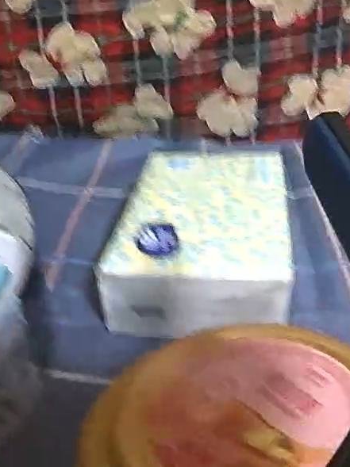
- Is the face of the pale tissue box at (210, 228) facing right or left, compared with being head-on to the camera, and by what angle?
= 1° left
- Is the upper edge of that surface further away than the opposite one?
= yes
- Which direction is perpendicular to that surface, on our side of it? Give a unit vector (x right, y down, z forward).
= [-0.03, -0.79, -0.61]
